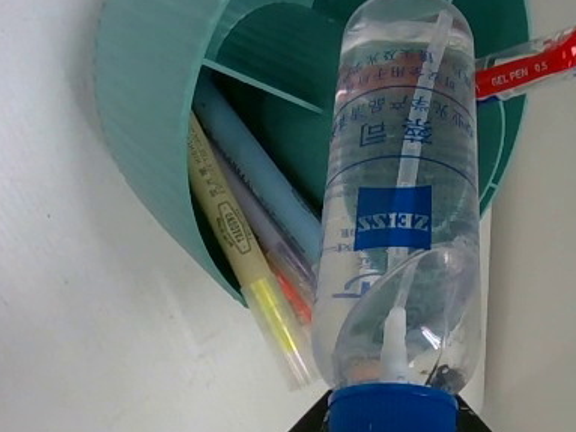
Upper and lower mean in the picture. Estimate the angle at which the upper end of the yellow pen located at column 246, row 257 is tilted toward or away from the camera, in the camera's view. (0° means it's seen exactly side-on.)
Toward the camera by 7°.
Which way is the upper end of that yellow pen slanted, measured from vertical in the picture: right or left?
Left.
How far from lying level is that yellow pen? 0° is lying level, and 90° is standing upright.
31°.
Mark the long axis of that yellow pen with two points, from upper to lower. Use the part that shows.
column 178, row 121 and column 309, row 383
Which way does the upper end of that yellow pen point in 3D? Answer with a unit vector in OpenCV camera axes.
[-0.42, -0.91, -0.08]
